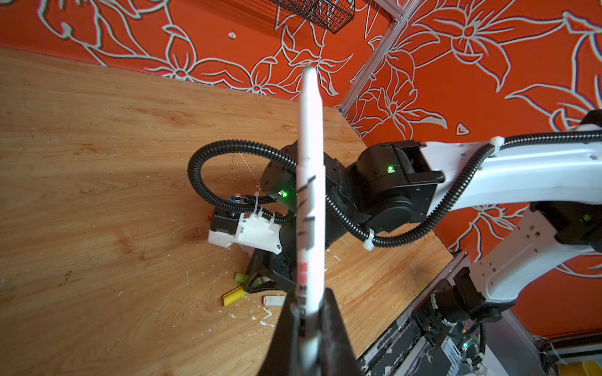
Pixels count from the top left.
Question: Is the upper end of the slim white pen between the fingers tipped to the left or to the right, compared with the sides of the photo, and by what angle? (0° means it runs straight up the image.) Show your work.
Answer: Ends: upper (x=310, y=66); lower (x=310, y=372)
Result: 0 degrees

